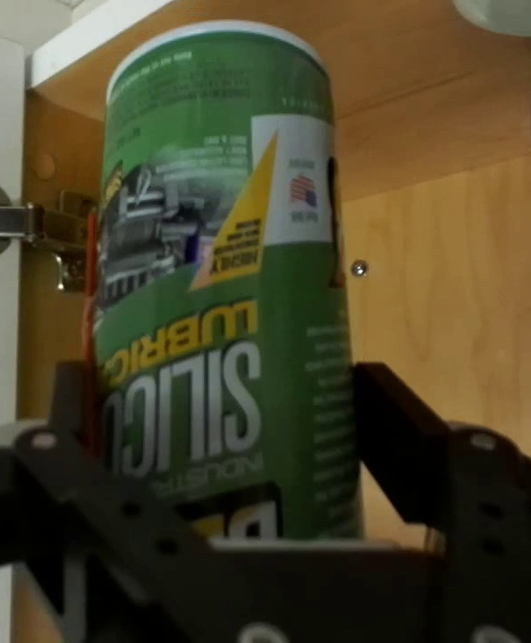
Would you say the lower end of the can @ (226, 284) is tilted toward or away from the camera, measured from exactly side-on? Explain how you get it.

Ends: lower (236, 538); upper (216, 20)
Axis, upper to lower (right, down, forward): [0.05, 0.97, -0.25]
Result: Toward

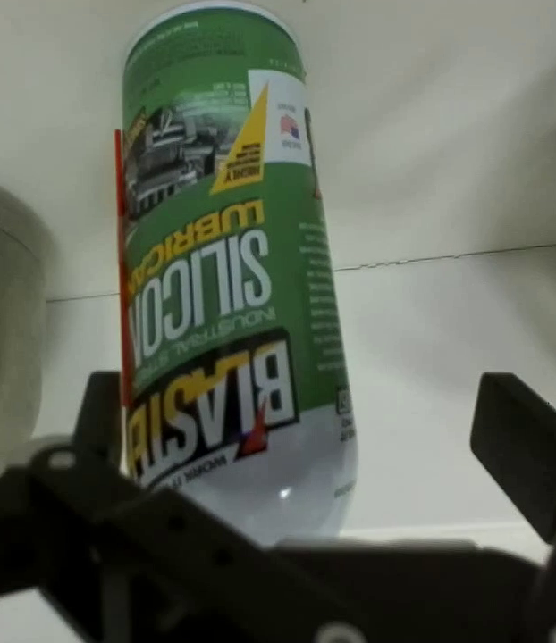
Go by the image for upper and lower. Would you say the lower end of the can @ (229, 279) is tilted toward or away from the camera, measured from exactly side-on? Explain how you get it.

Ends: lower (259, 544); upper (197, 2)
Axis, upper to lower (right, down, forward): [0.13, 0.93, -0.34]
Result: Toward

